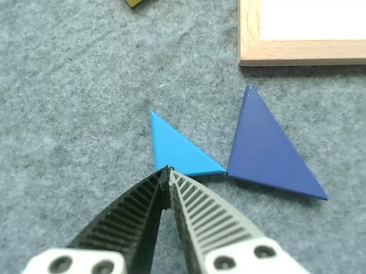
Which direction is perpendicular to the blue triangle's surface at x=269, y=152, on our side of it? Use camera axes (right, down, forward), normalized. x=-0.09, y=-0.08, z=-0.99
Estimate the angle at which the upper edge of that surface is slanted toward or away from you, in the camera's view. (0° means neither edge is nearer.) 1 deg away
